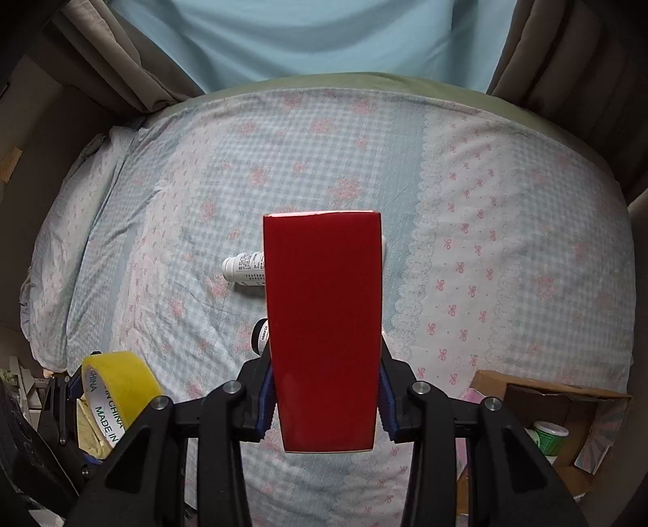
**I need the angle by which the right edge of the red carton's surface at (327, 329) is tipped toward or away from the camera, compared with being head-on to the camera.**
1 degree toward

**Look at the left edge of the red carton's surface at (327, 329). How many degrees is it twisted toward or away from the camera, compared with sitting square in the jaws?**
2 degrees away

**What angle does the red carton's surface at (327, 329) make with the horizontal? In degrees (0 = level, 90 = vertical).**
21 degrees

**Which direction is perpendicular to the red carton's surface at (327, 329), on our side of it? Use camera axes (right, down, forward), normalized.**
x=-0.03, y=0.05, z=-1.00

